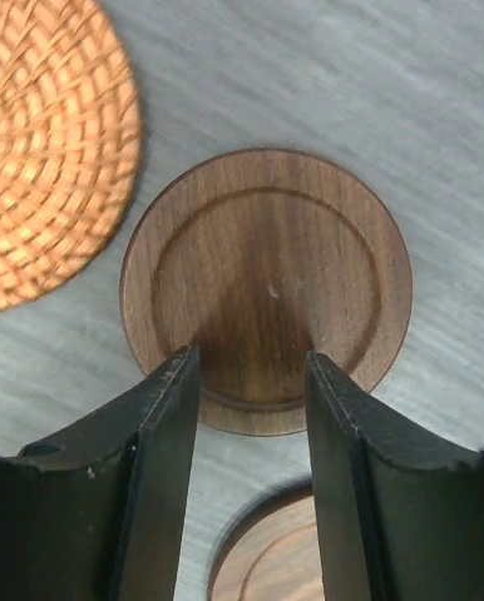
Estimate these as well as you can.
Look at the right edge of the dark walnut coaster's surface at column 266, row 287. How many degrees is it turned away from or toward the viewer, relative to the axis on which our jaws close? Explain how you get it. Normal (right, down, forward): (-0.01, 0.22, -0.98)
Line between the fingertips: (1.00, 0.01, -0.02)
Result: Away from the viewer by 1 degree.
